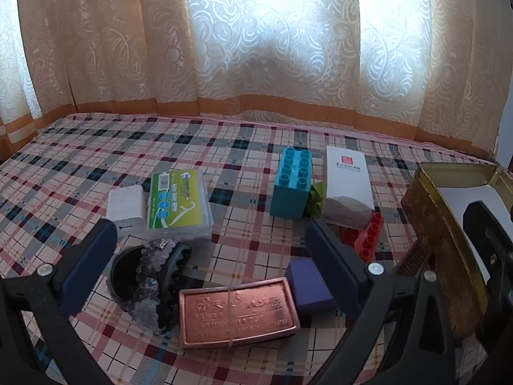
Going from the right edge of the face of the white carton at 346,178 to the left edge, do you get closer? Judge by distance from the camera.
yep

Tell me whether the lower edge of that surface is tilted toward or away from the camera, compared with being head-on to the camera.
toward the camera

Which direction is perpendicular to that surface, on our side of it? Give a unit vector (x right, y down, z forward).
[0.09, -0.72, -0.69]

